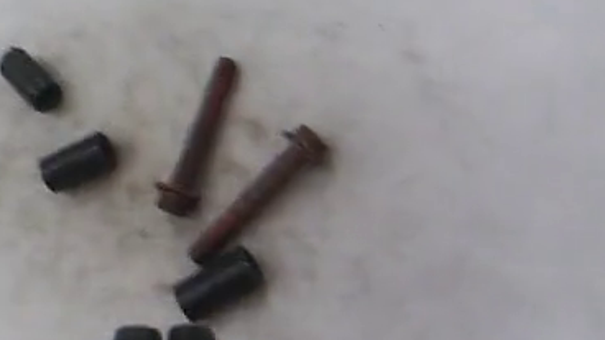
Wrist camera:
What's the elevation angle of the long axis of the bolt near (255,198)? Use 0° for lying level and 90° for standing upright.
4 deg
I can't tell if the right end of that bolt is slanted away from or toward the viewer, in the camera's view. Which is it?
toward
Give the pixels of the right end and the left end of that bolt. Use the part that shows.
(318,136) and (193,260)
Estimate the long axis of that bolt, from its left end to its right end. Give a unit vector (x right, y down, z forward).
(0.70, -0.71, -0.09)
